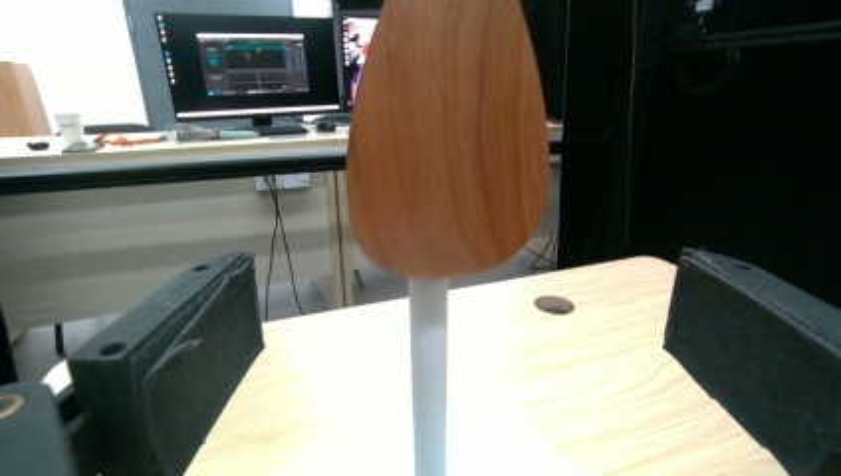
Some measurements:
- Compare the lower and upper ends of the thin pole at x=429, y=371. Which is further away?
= Lower
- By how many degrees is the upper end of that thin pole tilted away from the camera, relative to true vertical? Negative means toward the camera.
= -3
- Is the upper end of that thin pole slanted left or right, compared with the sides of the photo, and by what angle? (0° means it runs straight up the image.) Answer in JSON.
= {"direction": "none", "degrees": 0}
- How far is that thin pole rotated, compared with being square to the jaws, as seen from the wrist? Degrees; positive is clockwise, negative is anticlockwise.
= 0
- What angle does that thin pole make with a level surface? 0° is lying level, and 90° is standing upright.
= 87 degrees
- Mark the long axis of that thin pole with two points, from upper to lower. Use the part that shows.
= x=430, y=278 and x=429, y=475
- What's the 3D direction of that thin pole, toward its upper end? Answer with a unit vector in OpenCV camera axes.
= x=-0.01, y=-0.93, z=-0.37
